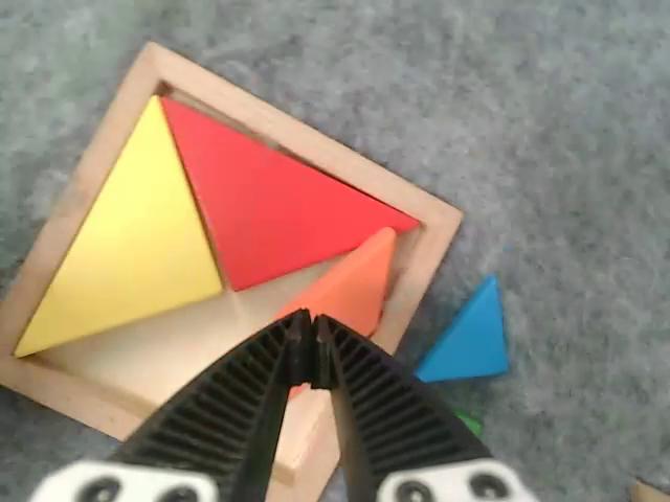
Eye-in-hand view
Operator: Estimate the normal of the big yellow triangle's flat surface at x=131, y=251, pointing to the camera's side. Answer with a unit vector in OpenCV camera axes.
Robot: (0.06, 0.00, -1.00)
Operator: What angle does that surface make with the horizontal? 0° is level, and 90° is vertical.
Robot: 2 deg
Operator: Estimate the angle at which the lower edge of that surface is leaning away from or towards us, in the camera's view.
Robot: 0 deg
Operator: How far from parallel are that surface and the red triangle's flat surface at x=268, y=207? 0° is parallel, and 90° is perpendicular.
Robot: 2 deg
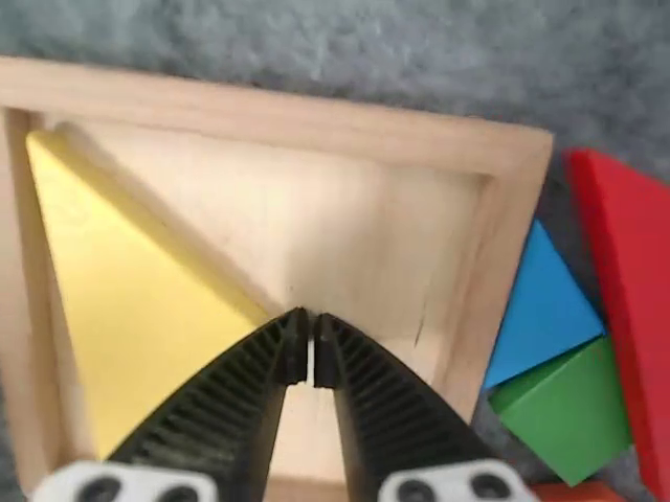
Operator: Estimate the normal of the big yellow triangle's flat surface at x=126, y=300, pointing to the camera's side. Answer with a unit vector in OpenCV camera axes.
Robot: (-0.07, 0.43, -0.90)
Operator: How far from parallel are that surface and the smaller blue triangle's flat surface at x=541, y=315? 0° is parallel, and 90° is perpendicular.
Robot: 7 deg
